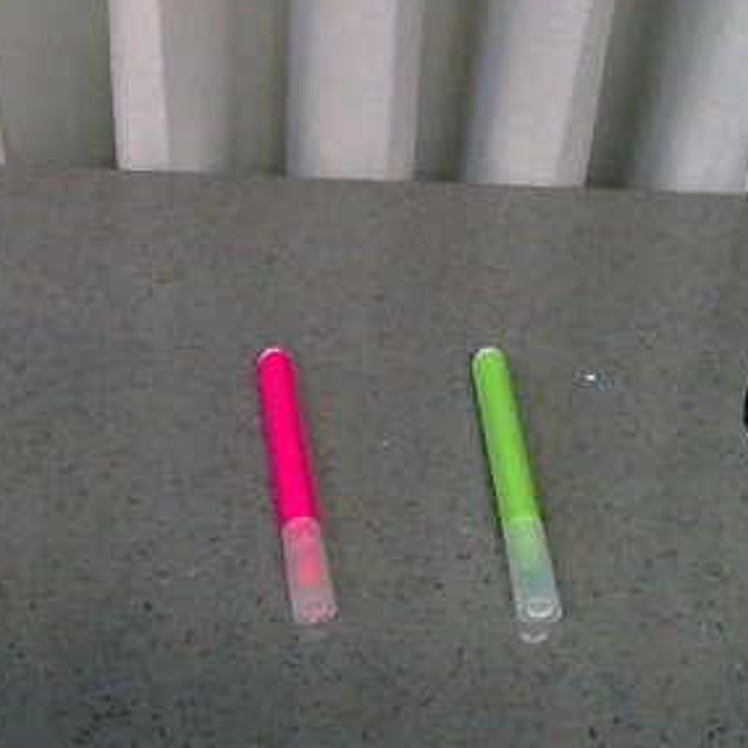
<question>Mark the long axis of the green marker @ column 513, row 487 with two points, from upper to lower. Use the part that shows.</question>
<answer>column 485, row 347 and column 543, row 638</answer>
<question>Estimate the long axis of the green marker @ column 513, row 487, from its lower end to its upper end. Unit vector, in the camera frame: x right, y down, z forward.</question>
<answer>x=-0.04, y=-0.71, z=0.70</answer>
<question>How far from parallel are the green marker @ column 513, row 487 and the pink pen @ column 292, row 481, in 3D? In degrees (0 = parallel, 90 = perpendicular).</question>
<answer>8 deg</answer>
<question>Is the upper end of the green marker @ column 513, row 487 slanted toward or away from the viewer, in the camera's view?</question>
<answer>Away</answer>
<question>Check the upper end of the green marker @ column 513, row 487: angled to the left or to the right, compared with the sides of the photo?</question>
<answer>Left</answer>
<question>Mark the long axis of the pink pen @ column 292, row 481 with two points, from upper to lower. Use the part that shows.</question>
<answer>column 270, row 348 and column 315, row 623</answer>
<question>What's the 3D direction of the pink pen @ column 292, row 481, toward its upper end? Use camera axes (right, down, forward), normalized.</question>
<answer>x=-0.19, y=-0.70, z=0.69</answer>
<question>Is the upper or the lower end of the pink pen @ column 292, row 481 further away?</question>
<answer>Upper</answer>
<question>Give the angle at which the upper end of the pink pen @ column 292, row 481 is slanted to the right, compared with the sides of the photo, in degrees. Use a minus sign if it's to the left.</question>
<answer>-9</answer>
